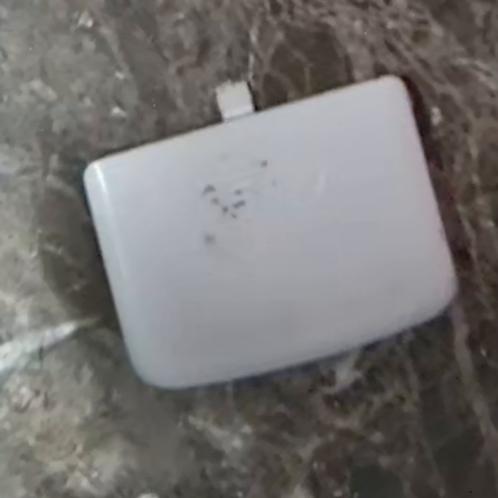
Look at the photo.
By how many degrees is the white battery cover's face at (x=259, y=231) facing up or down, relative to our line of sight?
down by 14°
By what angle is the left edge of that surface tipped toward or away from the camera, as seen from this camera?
away by 3°
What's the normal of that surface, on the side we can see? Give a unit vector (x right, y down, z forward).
(-0.06, 0.26, -0.96)
